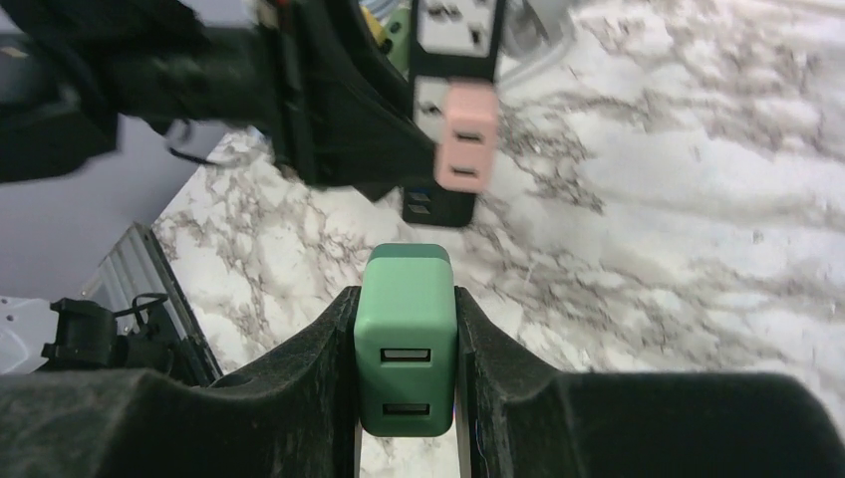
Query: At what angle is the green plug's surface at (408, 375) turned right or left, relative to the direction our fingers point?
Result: 1° left
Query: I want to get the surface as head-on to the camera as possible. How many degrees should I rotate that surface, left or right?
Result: turn it 3° right
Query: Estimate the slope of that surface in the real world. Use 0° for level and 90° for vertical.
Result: 46°
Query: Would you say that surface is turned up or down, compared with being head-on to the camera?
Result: down
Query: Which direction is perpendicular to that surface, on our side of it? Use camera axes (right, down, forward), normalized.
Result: (-0.02, 0.27, -0.96)
